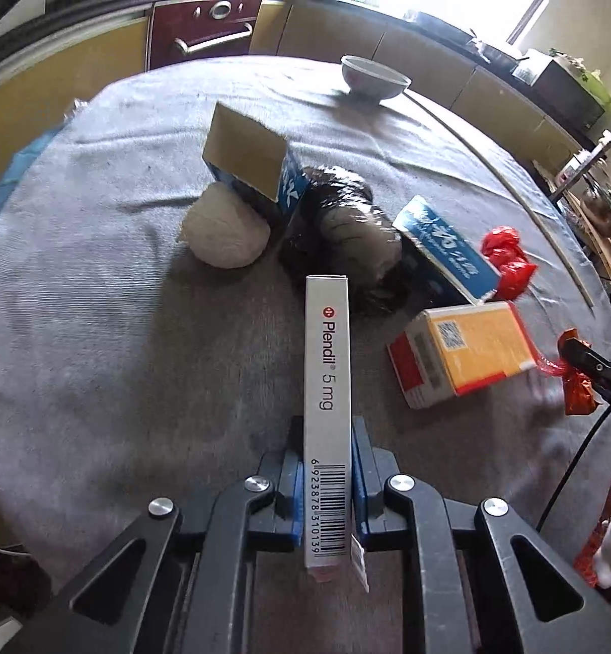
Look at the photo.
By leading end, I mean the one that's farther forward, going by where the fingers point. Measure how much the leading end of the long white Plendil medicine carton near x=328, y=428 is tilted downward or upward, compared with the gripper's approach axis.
56° up
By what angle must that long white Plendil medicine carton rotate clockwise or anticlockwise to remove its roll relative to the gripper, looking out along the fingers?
0°
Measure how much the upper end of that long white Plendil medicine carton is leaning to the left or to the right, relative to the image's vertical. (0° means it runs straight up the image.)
0°
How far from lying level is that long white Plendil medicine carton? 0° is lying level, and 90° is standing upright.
5°
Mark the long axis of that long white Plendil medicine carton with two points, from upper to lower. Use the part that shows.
x=327, y=274 and x=328, y=580
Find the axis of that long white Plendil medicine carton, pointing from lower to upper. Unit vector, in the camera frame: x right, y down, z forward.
(0.02, -0.92, 0.38)
